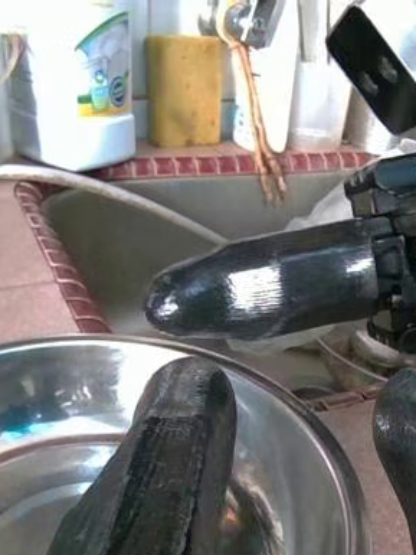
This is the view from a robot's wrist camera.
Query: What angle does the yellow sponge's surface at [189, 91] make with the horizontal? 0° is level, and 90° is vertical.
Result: 86 degrees
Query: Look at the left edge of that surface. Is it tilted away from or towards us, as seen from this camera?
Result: towards us
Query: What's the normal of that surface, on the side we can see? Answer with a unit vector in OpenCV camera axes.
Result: [0.44, 0.35, -0.83]
